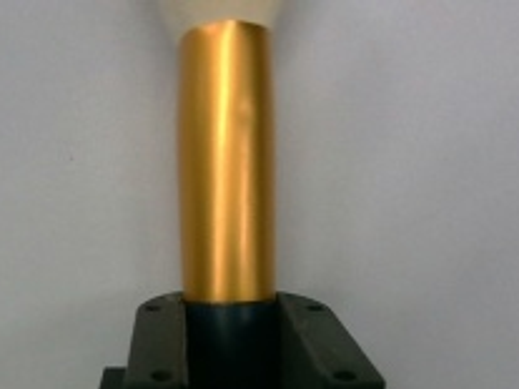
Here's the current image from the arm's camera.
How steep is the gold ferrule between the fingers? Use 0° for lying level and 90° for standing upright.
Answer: 5 deg.
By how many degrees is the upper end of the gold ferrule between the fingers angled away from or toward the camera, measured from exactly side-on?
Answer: Away by 7 deg.
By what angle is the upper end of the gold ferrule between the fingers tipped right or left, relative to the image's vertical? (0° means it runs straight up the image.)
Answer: Left by 1 deg.
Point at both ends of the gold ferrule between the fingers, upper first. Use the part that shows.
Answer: column 221, row 22 and column 228, row 301
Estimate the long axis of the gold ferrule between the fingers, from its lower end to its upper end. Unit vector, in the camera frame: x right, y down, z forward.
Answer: [-0.03, -1.00, 0.07]
